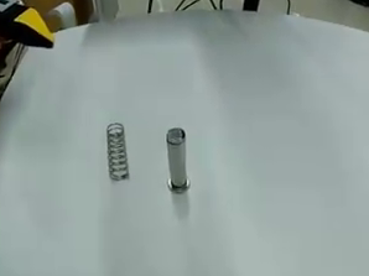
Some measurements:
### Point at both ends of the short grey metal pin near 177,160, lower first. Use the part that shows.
179,192 and 175,128

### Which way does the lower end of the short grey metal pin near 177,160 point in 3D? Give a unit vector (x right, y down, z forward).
x=0.01, y=0.65, z=0.76

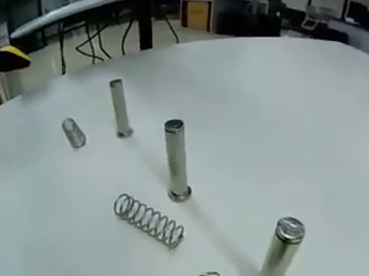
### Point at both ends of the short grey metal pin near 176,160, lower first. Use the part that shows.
180,202 and 173,119

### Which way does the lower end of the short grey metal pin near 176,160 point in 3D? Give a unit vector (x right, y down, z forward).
x=0.05, y=0.83, z=0.55

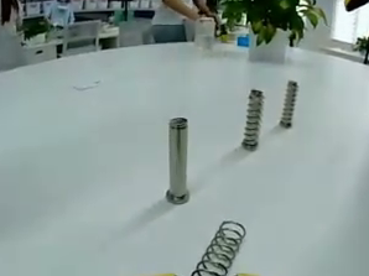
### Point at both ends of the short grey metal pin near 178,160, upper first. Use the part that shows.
179,118 and 178,203

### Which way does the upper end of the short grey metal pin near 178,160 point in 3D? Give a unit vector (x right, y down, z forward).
x=0.03, y=-0.90, z=-0.44

